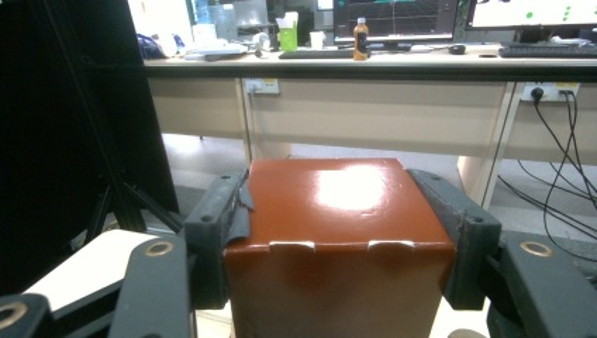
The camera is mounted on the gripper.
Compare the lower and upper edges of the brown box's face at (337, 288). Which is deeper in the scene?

The lower edge.

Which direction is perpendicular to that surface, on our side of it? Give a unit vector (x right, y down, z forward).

[0.02, 0.43, -0.90]

